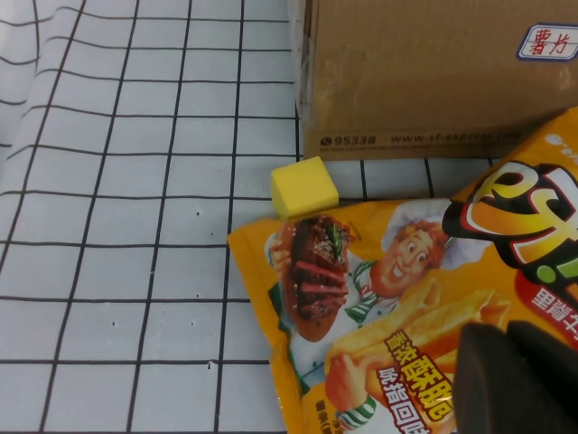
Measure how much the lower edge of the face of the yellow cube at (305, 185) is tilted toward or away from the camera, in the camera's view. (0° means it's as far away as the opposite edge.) 38 degrees toward
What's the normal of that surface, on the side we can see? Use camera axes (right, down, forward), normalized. [-0.01, -0.57, -0.82]
